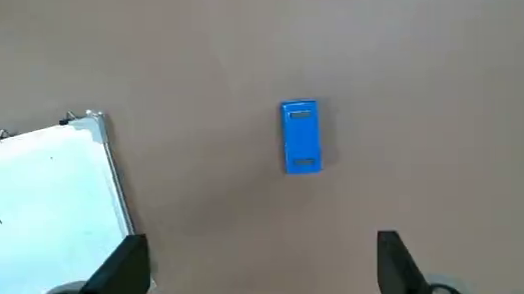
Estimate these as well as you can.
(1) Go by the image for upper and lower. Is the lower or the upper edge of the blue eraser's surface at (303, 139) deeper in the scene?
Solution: lower
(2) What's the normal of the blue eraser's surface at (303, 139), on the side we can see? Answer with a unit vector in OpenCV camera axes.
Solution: [-0.12, 0.24, -0.96]
